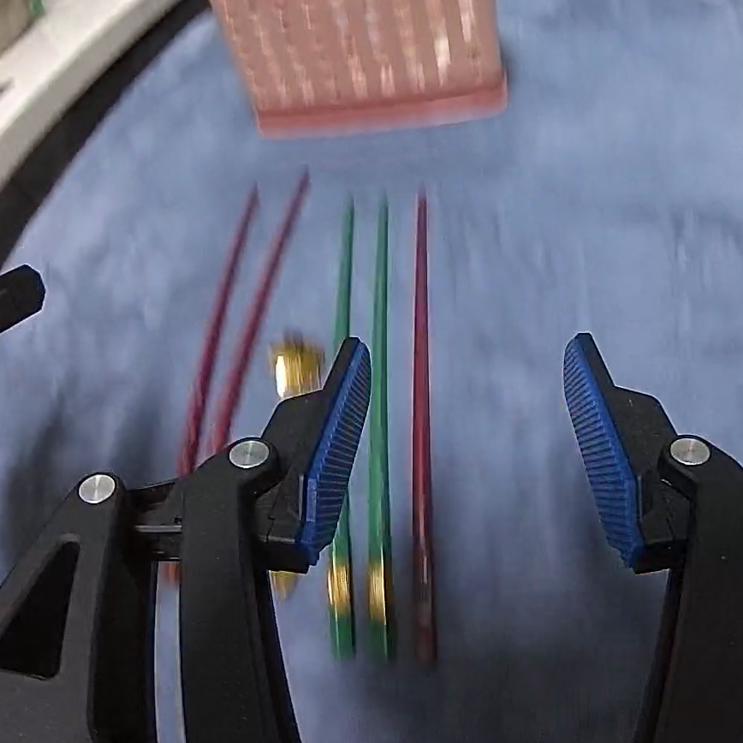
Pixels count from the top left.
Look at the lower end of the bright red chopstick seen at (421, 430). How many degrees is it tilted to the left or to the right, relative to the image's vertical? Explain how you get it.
Ends: lower (426, 663); upper (422, 192)
Result: 0 degrees

